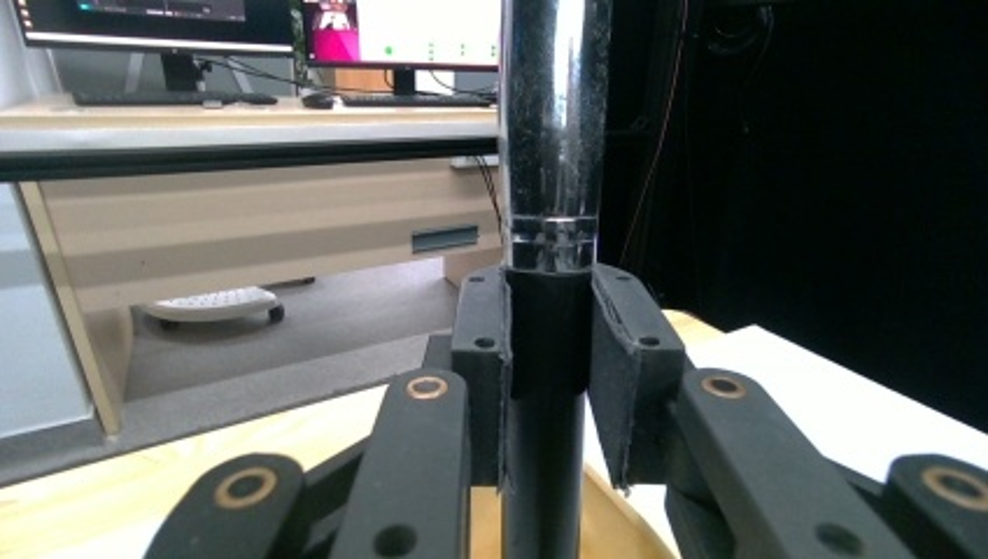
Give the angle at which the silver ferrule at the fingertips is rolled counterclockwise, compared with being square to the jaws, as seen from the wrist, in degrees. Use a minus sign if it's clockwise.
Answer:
-1
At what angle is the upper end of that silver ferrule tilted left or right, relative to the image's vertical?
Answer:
Right by 3°
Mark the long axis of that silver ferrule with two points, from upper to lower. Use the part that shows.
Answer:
(561, 0) and (547, 271)
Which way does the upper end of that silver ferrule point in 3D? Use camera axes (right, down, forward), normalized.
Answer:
x=0.02, y=-0.97, z=-0.25
